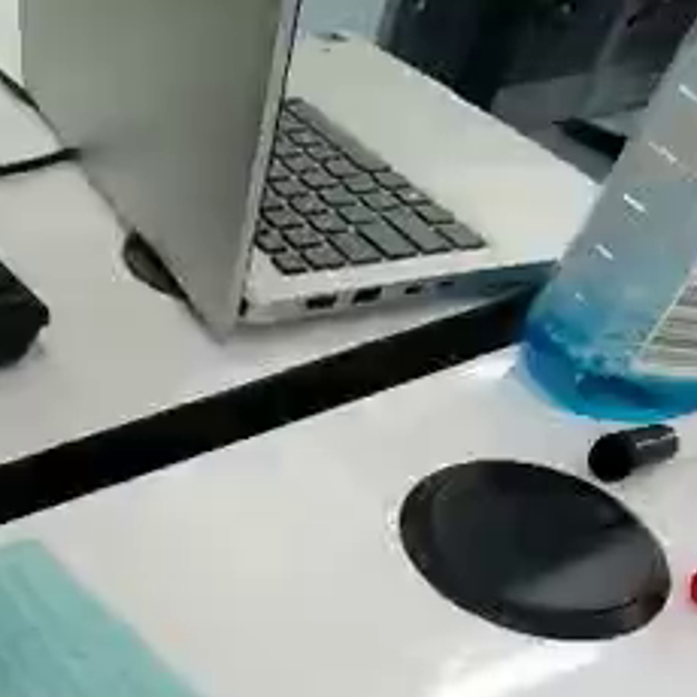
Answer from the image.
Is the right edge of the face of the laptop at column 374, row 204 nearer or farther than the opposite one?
Farther.
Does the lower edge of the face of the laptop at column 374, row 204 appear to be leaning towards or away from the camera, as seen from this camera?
Towards the camera.
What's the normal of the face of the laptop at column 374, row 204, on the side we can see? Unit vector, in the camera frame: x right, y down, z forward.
(0.29, -0.84, -0.46)
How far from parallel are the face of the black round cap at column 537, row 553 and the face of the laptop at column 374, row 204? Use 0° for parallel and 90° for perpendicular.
2 deg.
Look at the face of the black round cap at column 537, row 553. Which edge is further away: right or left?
The right edge.
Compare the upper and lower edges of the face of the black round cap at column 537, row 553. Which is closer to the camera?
The lower edge.
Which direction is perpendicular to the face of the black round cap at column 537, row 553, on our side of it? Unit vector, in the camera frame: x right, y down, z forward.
(0.26, -0.83, -0.49)
